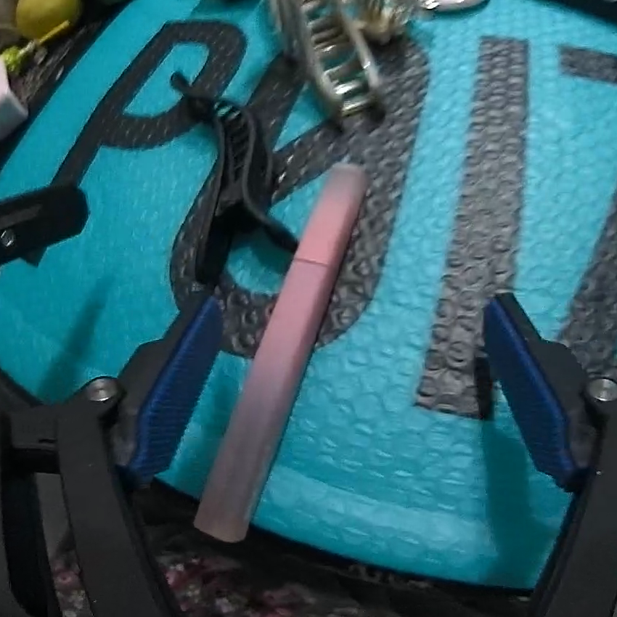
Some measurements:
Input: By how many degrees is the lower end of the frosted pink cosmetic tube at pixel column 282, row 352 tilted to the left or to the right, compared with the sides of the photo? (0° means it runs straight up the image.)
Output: 20° to the left
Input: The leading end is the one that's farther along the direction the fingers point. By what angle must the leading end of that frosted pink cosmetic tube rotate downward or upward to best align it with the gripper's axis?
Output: Turn it 44° downward
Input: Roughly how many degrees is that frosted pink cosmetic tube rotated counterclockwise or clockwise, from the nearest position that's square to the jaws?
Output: 24° clockwise
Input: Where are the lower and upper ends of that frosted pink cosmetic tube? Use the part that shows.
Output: column 215, row 538 and column 351, row 164
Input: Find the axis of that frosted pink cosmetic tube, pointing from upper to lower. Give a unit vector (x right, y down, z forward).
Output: [-0.33, 0.92, -0.20]
